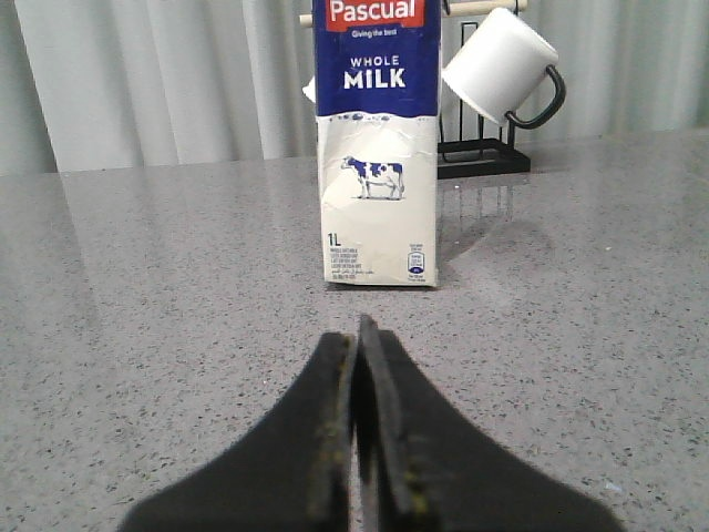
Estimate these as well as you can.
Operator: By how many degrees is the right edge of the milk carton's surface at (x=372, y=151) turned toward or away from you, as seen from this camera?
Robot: Toward by 11 deg
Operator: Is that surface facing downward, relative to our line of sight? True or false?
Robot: True
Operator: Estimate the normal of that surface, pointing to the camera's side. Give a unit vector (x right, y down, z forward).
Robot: [-0.21, 0.34, -0.91]
